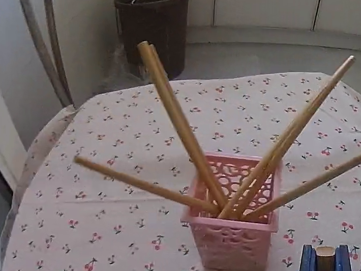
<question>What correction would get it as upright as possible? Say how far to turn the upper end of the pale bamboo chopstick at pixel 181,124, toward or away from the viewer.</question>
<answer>turn it 32° toward the viewer</answer>
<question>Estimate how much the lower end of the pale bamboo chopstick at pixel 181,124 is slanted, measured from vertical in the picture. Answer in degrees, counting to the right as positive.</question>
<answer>27</answer>
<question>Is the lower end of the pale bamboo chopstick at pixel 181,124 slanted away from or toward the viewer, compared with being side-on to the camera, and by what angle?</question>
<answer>7° away from the viewer</answer>
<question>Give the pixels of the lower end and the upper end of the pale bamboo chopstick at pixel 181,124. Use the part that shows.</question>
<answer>225,206 and 142,41</answer>
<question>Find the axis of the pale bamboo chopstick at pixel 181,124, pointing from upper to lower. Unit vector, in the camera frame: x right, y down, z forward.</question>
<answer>x=0.48, y=0.87, z=0.14</answer>
